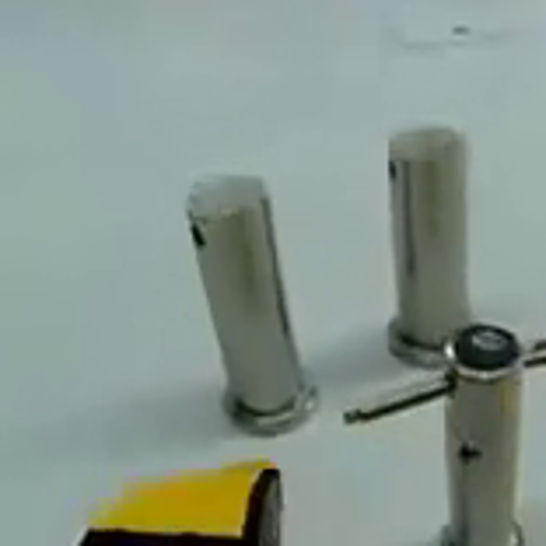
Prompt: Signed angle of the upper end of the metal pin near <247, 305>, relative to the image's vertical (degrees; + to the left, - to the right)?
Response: 13

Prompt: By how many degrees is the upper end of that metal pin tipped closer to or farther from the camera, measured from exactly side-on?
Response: 37° closer

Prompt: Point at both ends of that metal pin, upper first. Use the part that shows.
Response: <220, 177> and <279, 431>

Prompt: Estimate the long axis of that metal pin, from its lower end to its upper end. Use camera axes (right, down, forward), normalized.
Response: [-0.15, -0.82, -0.56]

